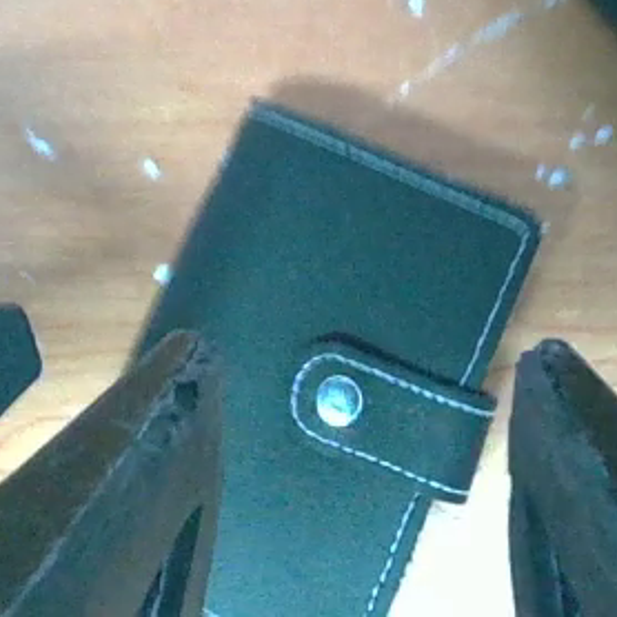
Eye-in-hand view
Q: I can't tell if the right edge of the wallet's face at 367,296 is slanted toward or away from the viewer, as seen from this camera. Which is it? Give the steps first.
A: Normal (right, down, forward): (-0.26, -0.02, -0.97)
Result: Toward the viewer.
